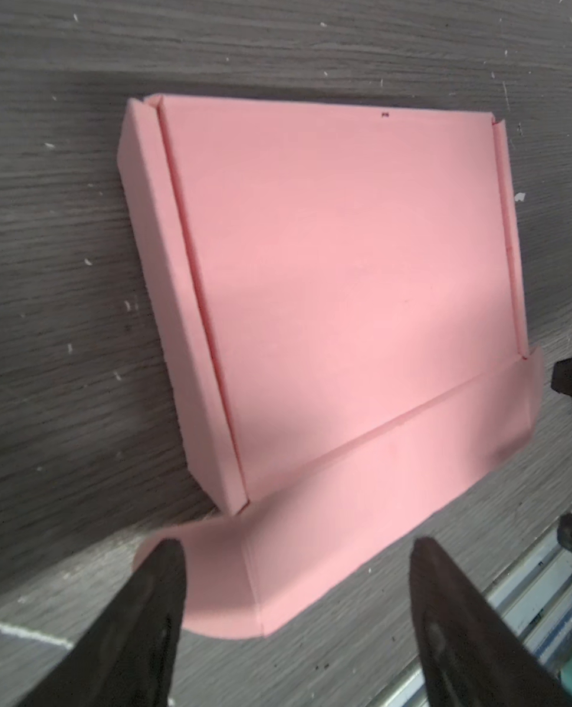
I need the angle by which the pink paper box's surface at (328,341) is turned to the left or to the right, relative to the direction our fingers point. to the right by 33 degrees
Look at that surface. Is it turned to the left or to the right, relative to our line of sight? to the right
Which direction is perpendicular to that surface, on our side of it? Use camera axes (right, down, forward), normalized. x=0.50, y=0.04, z=-0.86
